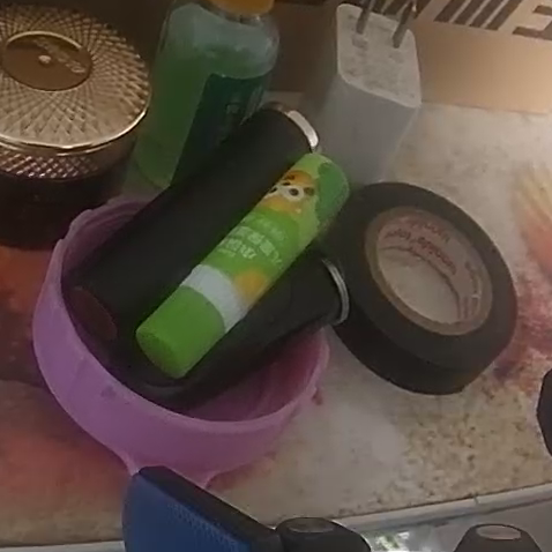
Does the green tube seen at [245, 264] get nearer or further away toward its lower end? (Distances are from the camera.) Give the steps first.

Ends: lower [150, 360]; upper [336, 165]
Axis, upper to lower (right, down, forward): [-0.61, 0.63, -0.48]
Result: Nearer

